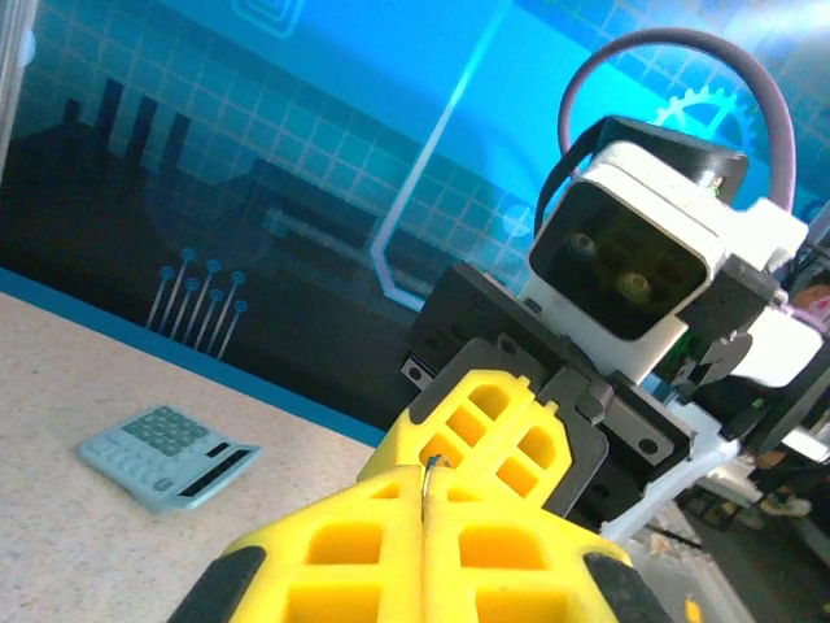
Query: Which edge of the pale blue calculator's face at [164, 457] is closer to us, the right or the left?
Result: Left
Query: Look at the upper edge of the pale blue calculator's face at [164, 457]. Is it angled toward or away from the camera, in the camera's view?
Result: Away
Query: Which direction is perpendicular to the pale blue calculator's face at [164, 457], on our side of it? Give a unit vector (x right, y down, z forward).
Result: (0.32, -0.89, -0.32)
